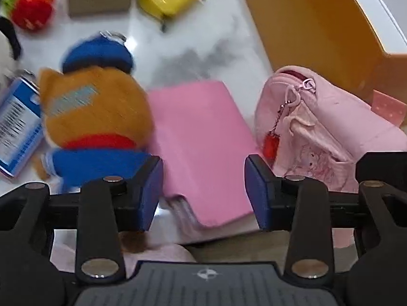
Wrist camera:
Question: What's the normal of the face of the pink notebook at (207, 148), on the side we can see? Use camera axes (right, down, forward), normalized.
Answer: x=0.20, y=-0.38, z=-0.91

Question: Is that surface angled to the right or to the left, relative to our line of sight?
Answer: right

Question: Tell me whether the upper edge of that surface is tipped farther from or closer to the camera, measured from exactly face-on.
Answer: farther

